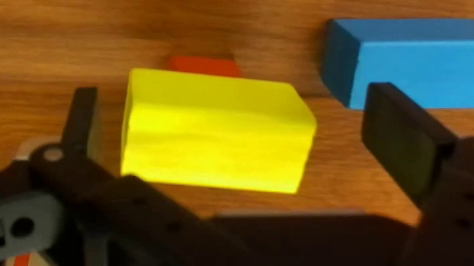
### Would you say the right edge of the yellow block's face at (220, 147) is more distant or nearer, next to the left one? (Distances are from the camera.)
more distant

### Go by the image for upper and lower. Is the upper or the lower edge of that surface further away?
the lower edge

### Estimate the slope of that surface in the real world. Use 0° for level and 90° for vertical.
3°

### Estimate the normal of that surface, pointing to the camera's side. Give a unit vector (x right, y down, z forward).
(0.19, 0.48, -0.86)

